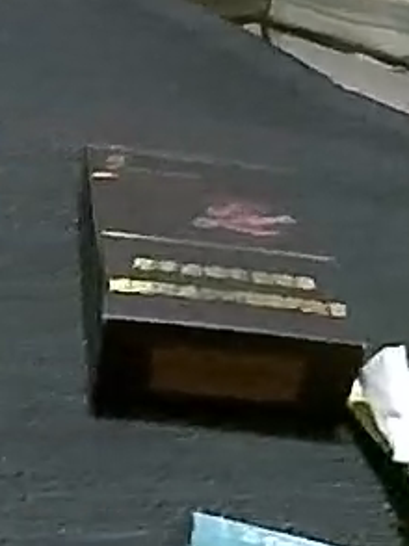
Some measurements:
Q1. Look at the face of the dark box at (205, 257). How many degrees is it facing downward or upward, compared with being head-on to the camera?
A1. 57° upward

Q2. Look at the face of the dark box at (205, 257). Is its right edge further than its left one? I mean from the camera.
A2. yes

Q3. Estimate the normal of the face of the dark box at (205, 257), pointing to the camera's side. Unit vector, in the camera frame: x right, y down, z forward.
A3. (0.19, -0.82, -0.54)

